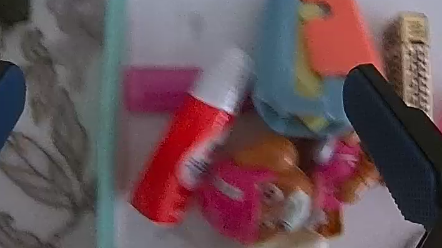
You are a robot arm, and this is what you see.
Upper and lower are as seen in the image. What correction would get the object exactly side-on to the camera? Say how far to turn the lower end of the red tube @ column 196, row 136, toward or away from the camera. Turn it 7 degrees toward the camera
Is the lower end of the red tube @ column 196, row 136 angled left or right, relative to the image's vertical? Left
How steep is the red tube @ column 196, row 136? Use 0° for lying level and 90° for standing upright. 8 degrees
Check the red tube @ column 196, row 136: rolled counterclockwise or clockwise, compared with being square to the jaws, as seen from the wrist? Clockwise
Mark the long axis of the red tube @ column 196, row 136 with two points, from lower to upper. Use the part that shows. column 151, row 220 and column 238, row 48
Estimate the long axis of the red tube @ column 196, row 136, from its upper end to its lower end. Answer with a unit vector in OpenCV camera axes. [-0.42, 0.91, 0.05]
